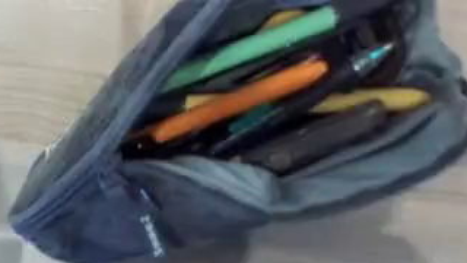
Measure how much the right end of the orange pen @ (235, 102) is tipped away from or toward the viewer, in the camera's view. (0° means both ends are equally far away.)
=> 9 degrees toward
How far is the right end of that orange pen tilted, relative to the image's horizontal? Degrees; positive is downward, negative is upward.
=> -22
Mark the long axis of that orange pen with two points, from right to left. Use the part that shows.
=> (327, 65) and (151, 136)
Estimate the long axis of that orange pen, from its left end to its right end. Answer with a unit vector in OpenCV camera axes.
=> x=0.93, y=-0.33, z=-0.18
